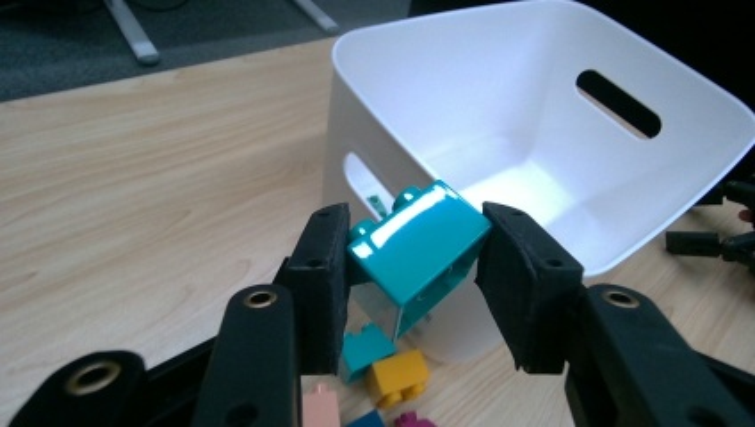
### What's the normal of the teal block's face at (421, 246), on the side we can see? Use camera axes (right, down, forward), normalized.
(0.05, -0.49, -0.87)

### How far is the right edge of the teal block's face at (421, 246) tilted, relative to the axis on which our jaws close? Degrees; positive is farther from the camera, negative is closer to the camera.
3

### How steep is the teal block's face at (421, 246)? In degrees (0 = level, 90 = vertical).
12 degrees

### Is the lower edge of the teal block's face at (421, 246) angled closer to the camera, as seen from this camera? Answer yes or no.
yes

